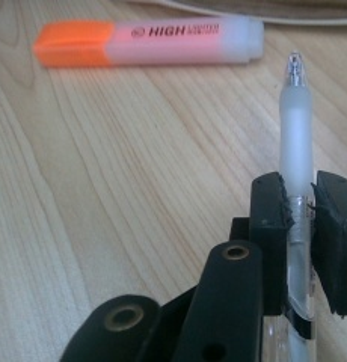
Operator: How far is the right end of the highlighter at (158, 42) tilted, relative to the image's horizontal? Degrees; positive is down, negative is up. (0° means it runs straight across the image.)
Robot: -3
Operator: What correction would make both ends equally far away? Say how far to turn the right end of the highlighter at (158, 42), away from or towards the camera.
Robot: Turn it away from the camera by 24 deg
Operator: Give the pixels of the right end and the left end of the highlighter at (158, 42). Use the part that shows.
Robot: (263, 37) and (33, 48)
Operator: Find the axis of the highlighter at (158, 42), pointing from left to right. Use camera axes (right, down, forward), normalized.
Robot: (0.93, 0.00, -0.36)
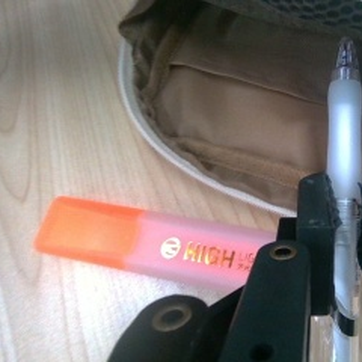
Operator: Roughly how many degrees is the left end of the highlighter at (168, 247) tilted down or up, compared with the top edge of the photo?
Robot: Up by 11 deg
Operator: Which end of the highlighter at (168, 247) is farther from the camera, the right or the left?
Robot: Left
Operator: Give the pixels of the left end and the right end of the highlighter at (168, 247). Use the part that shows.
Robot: (42, 223) and (269, 266)
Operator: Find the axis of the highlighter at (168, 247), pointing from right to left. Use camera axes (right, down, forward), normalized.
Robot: (-0.85, -0.14, 0.50)
